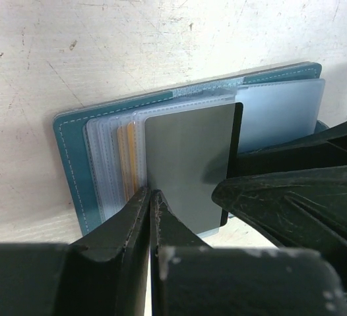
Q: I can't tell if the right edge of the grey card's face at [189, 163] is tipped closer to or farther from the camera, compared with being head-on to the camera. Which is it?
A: Farther from the camera.
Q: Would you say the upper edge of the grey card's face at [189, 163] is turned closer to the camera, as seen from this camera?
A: Yes.
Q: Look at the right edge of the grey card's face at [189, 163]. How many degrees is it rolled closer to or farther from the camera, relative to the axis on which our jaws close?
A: 22 degrees farther from the camera.
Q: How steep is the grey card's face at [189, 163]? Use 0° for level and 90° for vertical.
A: 5 degrees.
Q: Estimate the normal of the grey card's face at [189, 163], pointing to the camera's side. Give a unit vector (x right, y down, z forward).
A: [0.41, 0.42, -0.81]
